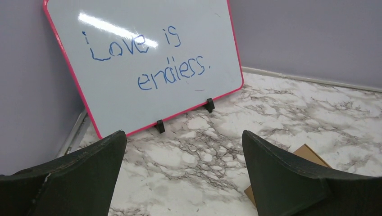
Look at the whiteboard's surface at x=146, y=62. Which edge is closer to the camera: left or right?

The left edge.

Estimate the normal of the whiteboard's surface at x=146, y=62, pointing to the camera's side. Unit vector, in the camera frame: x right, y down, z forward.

x=0.48, y=0.11, z=-0.87

